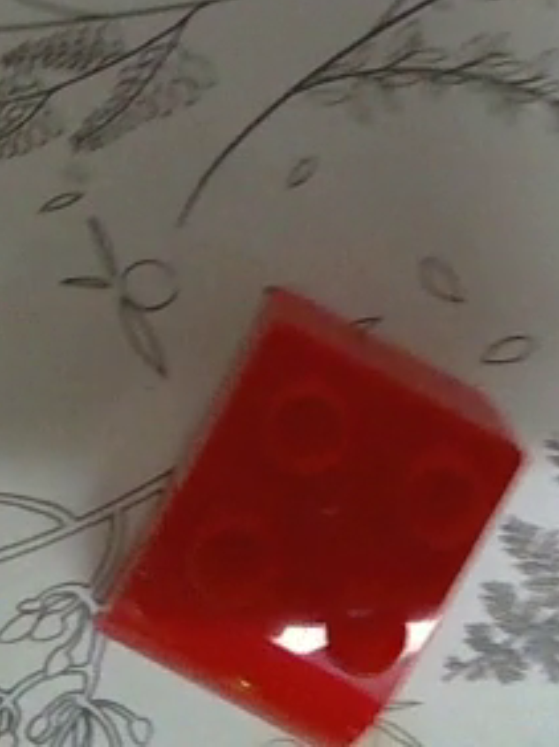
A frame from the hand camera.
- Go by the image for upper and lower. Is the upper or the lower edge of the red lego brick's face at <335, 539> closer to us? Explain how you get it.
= Normal (right, down, forward): [-0.03, 0.35, -0.94]
Result: upper
